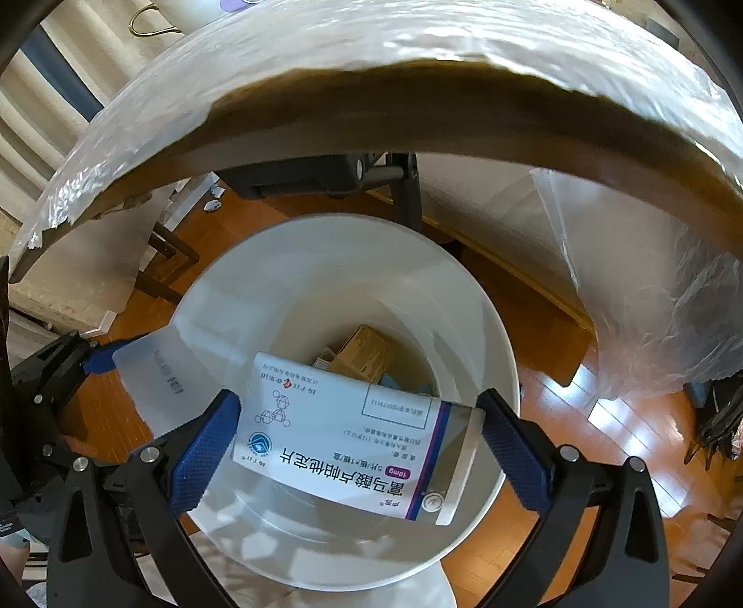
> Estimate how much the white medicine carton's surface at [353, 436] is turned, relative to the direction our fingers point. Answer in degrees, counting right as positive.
-8
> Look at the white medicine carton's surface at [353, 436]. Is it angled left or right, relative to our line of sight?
Left
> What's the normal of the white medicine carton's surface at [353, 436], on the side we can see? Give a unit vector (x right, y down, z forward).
[-0.09, -0.35, -0.93]
